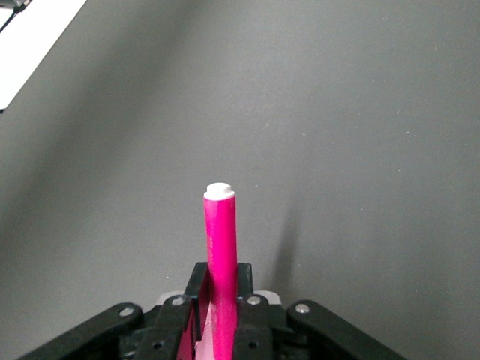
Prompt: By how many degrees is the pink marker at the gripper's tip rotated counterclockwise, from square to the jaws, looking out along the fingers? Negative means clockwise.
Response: 0

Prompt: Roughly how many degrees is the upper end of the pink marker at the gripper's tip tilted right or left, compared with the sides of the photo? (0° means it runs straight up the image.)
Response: 2 deg left

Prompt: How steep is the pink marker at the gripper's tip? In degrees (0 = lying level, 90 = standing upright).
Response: 33 deg

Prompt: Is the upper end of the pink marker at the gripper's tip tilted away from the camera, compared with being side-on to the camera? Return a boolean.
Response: false

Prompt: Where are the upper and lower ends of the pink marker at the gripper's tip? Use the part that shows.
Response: (219, 183) and (225, 359)

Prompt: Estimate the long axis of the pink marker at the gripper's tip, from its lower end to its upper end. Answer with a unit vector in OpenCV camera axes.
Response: x=-0.03, y=-0.99, z=-0.10

